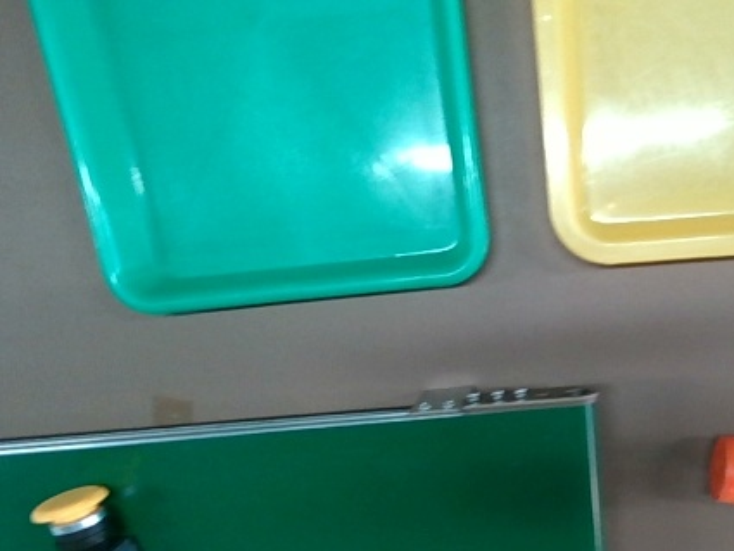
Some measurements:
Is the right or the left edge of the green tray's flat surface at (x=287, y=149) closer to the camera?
The right edge
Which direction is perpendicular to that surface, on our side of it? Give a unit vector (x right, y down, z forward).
(-0.29, 0.07, -0.95)
